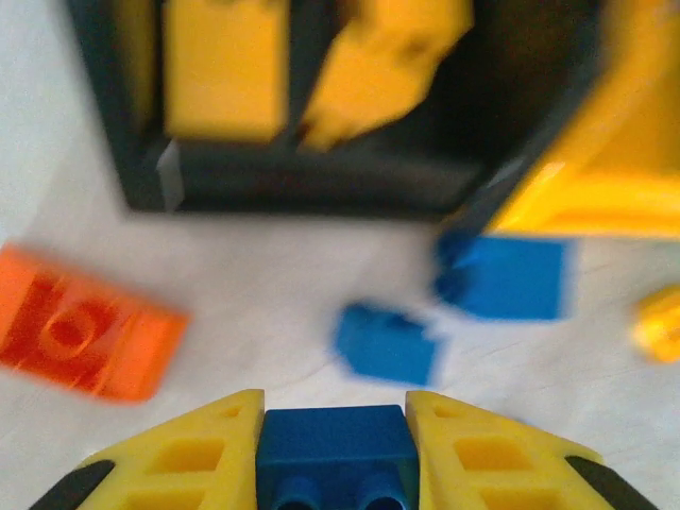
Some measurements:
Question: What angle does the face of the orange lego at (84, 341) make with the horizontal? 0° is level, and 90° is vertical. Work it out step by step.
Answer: Normal (right, down, forward): x=0.27, y=0.07, z=-0.96
Up: x=0.25, y=0.06, z=-0.97
Result: 1 degree

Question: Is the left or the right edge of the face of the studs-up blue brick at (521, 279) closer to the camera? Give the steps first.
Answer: Normal (right, down, forward): x=0.23, y=0.07, z=-0.97
Result: The left edge

